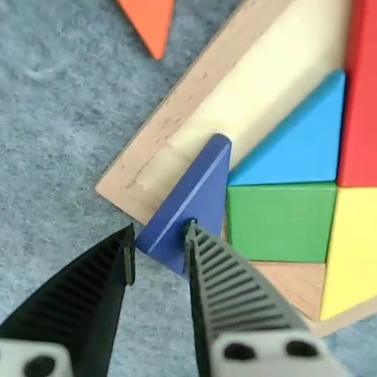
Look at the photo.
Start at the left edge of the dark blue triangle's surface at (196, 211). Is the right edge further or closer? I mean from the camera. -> Further.
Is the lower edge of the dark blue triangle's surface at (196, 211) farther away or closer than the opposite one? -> Farther away.
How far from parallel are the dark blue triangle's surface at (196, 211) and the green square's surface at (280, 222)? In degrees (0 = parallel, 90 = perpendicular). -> 42°.
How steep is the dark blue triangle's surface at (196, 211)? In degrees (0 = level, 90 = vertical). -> 42°.
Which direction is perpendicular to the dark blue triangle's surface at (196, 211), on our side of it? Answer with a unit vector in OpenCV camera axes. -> [0.60, 0.42, -0.68]
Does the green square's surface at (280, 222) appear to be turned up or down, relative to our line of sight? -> Down.
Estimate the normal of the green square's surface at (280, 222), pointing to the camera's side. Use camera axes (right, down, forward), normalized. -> [-0.09, 0.54, -0.84]
